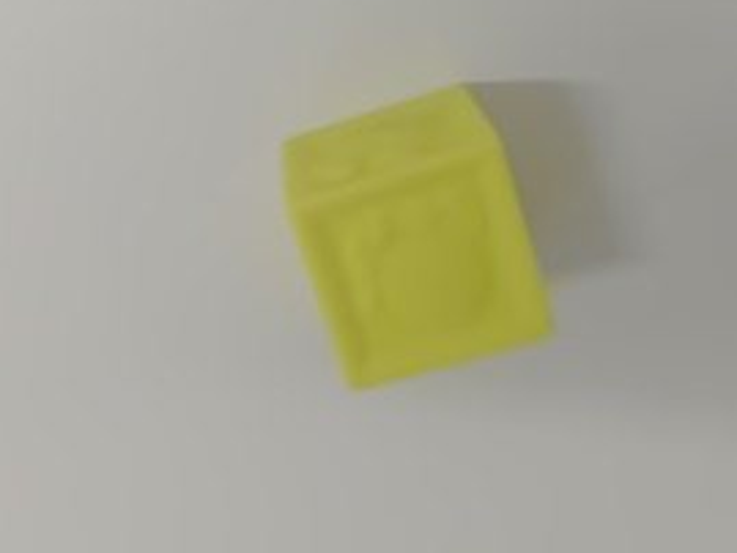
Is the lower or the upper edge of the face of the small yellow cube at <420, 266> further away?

Lower

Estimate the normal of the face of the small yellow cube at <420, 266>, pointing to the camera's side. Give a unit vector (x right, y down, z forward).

[0.02, 0.39, -0.92]

